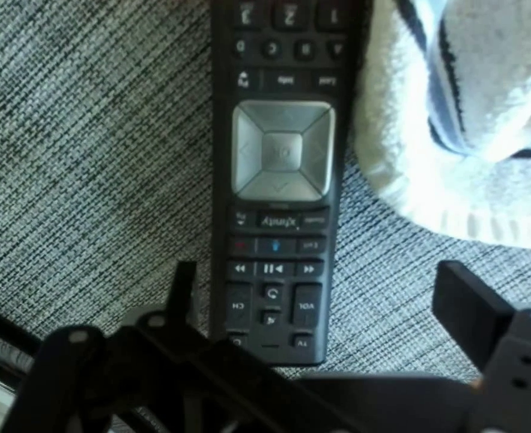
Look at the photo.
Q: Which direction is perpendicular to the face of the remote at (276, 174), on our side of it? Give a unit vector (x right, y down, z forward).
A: [0.05, 0.36, -0.93]
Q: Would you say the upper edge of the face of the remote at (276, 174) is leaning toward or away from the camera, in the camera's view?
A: Toward the camera
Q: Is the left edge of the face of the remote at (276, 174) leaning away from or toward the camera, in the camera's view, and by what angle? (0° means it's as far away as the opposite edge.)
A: Toward the camera by 4 degrees
